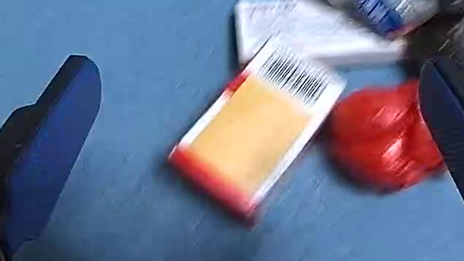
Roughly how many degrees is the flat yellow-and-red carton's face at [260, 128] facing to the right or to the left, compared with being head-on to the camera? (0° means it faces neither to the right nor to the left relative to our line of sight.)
6 degrees right
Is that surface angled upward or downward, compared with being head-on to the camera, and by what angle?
18 degrees up
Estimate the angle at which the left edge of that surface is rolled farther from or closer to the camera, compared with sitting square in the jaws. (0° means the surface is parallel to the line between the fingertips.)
4 degrees closer
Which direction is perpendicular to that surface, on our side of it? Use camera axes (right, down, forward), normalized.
x=0.04, y=-0.31, z=-0.95
